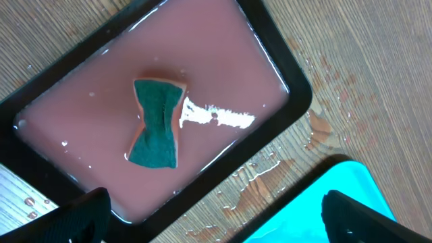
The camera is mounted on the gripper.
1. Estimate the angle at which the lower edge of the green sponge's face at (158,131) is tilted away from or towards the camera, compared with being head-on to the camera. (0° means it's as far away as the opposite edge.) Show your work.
Normal (right, down, forward): (0.19, 0.24, -0.95)
Result: away by 17°
